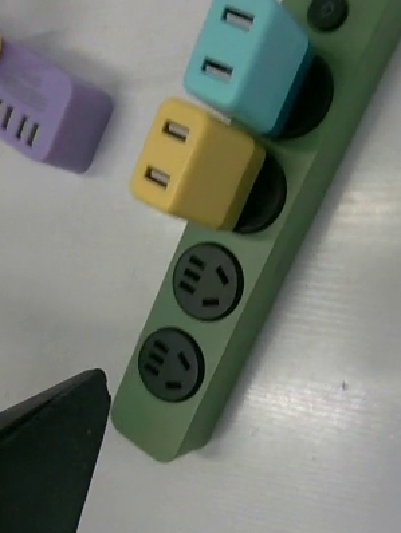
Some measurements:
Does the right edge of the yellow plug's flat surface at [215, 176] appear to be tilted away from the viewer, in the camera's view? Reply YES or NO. YES
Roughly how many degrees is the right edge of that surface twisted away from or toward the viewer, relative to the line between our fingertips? Away by 47 degrees
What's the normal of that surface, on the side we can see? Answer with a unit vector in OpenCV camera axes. x=0.65, y=0.41, z=-0.64
